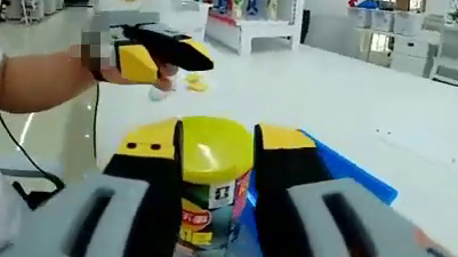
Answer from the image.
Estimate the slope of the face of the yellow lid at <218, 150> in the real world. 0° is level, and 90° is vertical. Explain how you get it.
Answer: Normal (right, down, forward): x=0.13, y=-0.77, z=-0.62
Up: x=0.07, y=-0.84, z=-0.54
Result: 7°.
